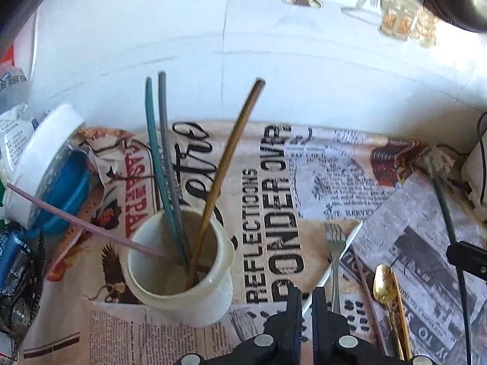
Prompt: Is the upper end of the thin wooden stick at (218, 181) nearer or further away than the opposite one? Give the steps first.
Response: Ends: upper (262, 79); lower (188, 290)
Axis, lower to upper (right, down, forward): x=0.34, y=-0.93, z=-0.16
Result: Nearer.

